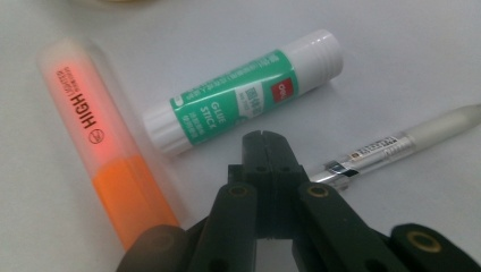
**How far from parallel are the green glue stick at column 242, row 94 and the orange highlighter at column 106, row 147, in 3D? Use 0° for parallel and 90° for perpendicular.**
82°.

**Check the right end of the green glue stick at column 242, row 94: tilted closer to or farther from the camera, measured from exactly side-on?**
Farther.

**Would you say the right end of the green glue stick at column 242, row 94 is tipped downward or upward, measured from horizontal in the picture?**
Up.

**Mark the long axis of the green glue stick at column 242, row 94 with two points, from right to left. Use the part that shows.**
column 340, row 50 and column 149, row 137

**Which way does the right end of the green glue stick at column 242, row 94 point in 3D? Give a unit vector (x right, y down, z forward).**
[0.90, -0.43, 0.09]

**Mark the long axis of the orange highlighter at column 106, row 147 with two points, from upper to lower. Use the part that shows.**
column 51, row 42 and column 154, row 239

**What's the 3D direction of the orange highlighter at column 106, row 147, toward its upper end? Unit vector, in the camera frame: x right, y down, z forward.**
[-0.55, -0.80, 0.23]

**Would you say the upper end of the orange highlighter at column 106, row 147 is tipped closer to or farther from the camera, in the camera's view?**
Farther.

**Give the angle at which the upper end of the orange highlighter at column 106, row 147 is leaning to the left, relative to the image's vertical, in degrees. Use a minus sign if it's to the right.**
28

